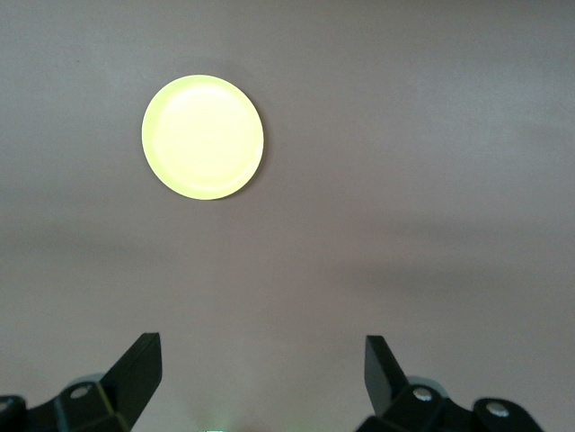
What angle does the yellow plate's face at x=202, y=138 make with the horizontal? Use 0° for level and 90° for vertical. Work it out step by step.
Normal (right, down, forward): x=-0.01, y=0.23, z=-0.97
Up: x=-0.01, y=0.22, z=-0.98
Result: 1 degree
